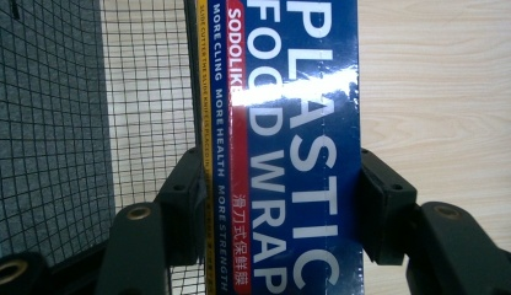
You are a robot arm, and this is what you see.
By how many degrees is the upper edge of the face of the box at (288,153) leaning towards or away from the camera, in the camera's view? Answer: 2° towards the camera
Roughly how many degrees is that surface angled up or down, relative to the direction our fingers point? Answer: 18° up
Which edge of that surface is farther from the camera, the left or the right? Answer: the right edge
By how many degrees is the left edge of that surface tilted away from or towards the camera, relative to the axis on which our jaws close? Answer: 7° towards the camera
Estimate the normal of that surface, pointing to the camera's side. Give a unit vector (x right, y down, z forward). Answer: x=0.15, y=0.02, z=-0.99
